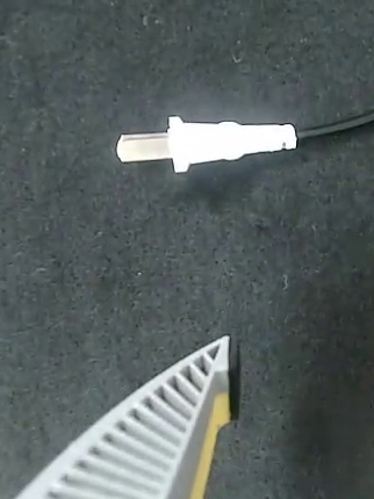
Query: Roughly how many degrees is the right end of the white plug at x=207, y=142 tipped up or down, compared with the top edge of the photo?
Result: 4 degrees up
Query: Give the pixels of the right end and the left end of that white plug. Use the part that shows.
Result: x=296, y=136 and x=116, y=149
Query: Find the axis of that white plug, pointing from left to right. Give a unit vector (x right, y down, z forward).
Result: (0.99, -0.10, -0.04)
